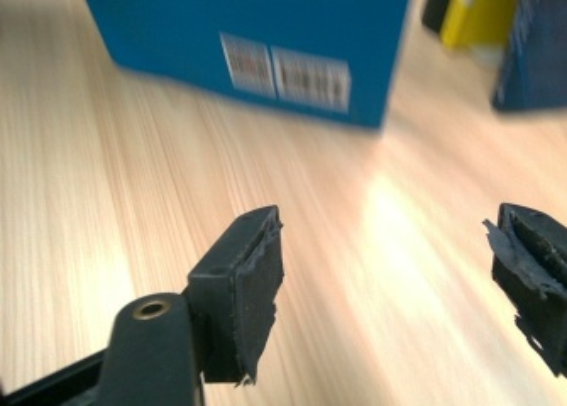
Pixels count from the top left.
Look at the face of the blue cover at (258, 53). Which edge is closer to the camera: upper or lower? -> Upper
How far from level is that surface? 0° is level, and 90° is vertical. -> 90 degrees
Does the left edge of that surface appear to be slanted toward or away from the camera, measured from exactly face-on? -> Away
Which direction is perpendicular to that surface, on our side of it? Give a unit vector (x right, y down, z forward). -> (-0.35, 0.76, -0.56)
